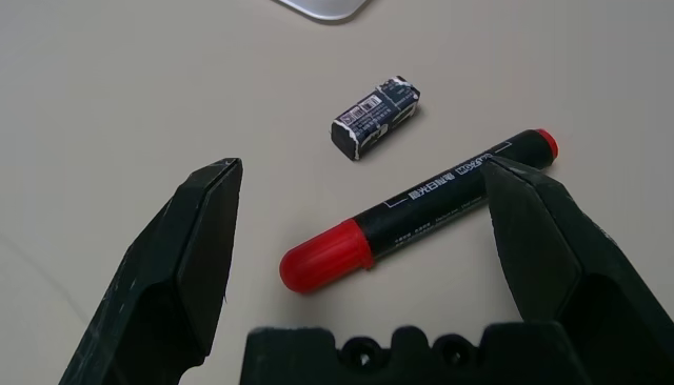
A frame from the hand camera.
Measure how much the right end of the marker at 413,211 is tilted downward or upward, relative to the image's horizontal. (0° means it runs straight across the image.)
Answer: 30 deg upward
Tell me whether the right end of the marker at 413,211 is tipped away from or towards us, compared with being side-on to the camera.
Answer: away from us
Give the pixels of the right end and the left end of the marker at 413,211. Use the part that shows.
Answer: 548,131 and 285,285
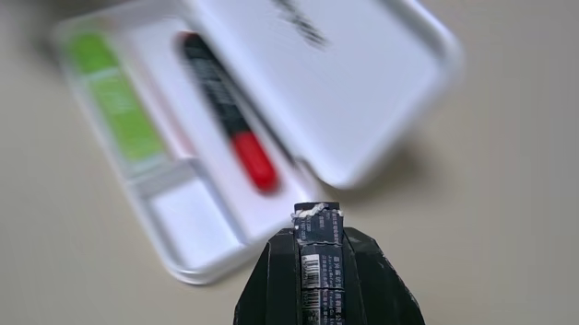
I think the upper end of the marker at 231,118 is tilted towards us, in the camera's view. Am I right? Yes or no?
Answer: no
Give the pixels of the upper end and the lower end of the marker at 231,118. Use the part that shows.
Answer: 186,34 and 270,191
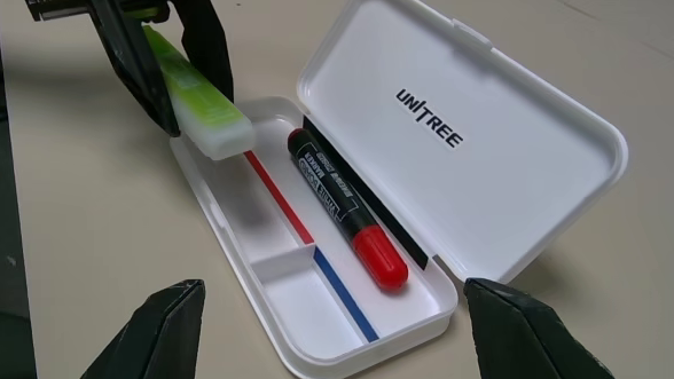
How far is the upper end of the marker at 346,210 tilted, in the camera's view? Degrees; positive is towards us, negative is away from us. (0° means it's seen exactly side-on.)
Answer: -39
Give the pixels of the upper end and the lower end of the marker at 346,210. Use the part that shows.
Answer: 292,132 and 400,287
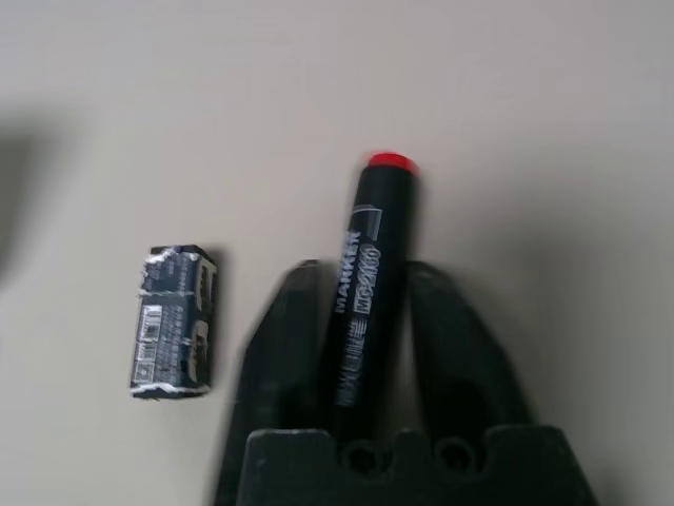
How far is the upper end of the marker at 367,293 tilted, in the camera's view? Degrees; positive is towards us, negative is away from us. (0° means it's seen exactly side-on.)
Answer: -12
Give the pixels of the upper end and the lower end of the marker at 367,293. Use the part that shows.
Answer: 391,153 and 341,441
